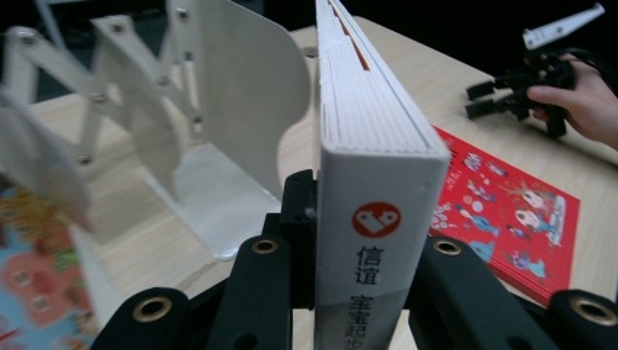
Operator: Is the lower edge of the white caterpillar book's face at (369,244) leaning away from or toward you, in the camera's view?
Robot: away
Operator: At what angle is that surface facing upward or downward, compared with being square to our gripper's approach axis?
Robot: 15° down
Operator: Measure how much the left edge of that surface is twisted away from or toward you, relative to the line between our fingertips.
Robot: 2° away
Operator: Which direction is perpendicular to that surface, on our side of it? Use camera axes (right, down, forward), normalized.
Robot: x=-0.04, y=0.55, z=-0.84
